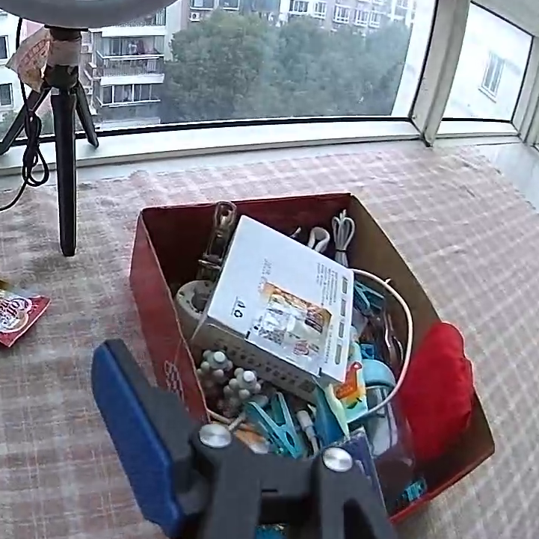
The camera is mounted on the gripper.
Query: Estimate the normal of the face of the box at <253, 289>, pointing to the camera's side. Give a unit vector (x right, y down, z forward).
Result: [0.40, -0.66, -0.63]
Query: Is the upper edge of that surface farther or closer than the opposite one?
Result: farther
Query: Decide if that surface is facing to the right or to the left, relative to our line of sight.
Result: to the right
